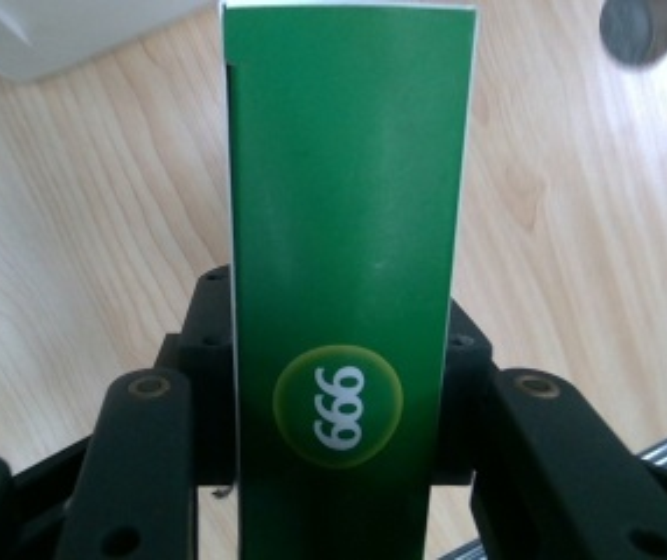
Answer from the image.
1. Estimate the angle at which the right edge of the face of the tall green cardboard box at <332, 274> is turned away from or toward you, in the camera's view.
7° away from me
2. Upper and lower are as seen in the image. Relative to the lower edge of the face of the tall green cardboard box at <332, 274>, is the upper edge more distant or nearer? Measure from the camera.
nearer
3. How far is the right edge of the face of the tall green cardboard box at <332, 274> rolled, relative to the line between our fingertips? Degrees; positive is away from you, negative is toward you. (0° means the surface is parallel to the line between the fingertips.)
0
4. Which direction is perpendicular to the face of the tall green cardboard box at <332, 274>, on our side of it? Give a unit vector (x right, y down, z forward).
(0.11, 0.26, -0.96)
